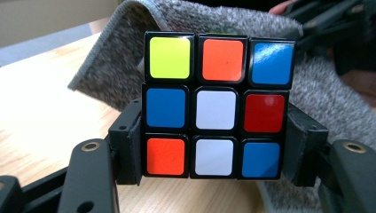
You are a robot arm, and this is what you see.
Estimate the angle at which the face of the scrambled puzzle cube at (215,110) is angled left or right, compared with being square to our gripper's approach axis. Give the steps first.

Normal (right, down, forward): (-0.02, 0.12, -0.99)
Fingers: (0.00, -0.30, 0.95)
Result: Left by 1°

